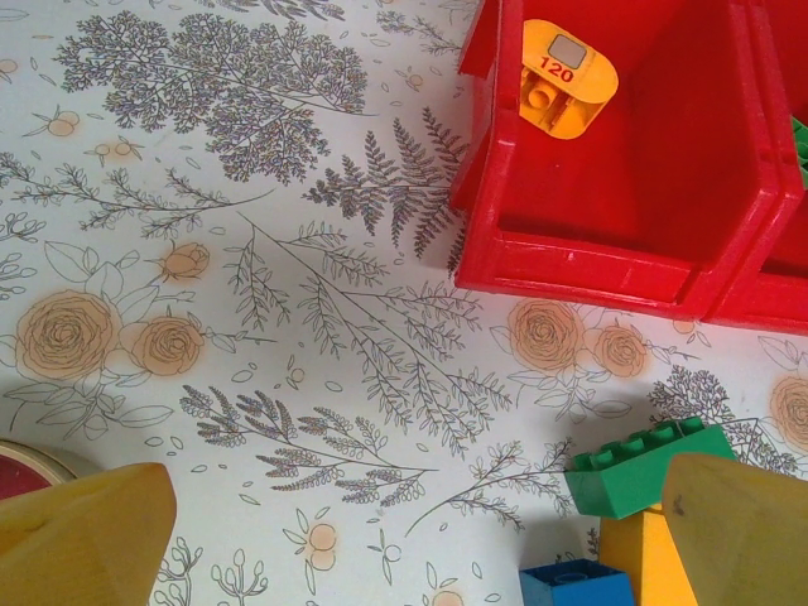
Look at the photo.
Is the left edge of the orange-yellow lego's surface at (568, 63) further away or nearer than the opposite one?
nearer
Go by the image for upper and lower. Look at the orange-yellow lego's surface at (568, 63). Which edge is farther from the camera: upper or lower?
the upper edge
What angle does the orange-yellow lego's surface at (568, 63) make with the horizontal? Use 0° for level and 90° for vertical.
1 degree
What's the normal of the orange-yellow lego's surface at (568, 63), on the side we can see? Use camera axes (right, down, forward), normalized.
x=0.18, y=-0.30, z=-0.94
